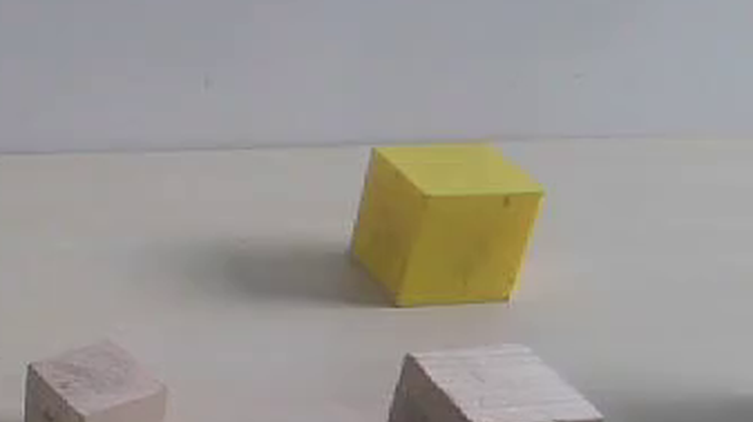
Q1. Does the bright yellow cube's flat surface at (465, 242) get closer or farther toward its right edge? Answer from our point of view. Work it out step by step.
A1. Normal (right, down, forward): (0.40, 0.45, -0.80)
Result: farther

